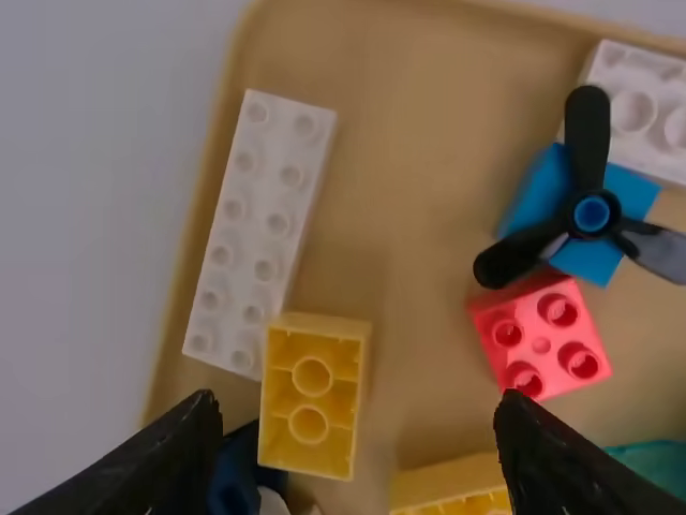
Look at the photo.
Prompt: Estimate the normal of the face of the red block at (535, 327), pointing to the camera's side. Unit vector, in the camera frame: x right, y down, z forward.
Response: [-0.16, 0.02, -0.99]

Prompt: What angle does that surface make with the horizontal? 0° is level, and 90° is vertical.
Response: 5 degrees

